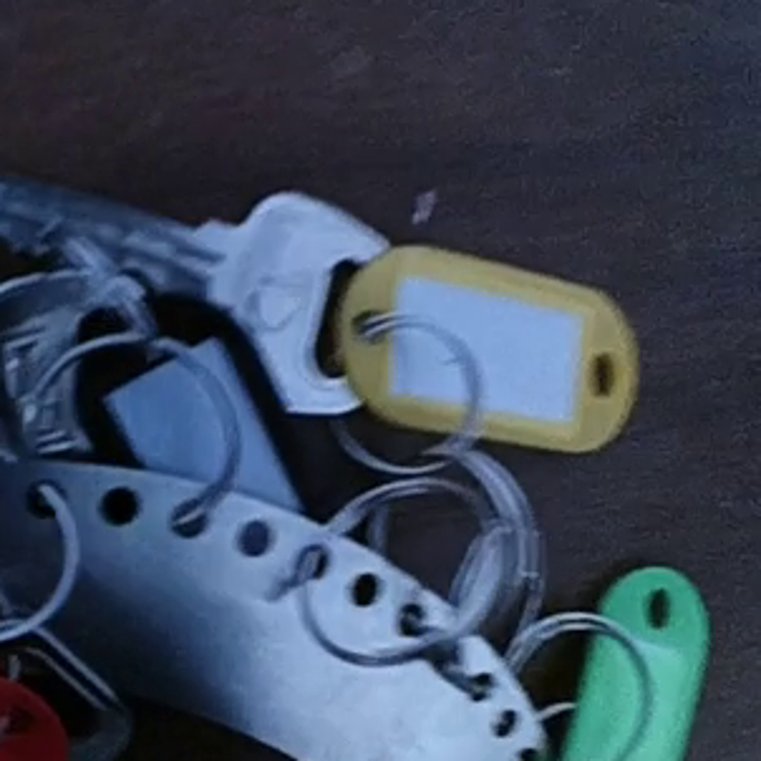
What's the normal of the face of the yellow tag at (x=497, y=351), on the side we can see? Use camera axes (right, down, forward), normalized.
x=0.46, y=0.01, z=-0.89
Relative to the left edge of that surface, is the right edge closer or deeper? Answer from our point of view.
Deeper
